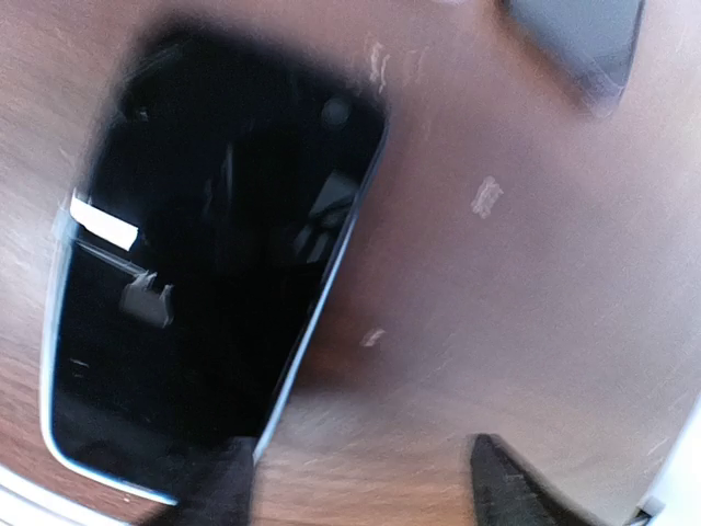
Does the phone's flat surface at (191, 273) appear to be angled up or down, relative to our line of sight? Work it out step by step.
Normal (right, down, forward): (0.26, 0.18, -0.95)
Result: down
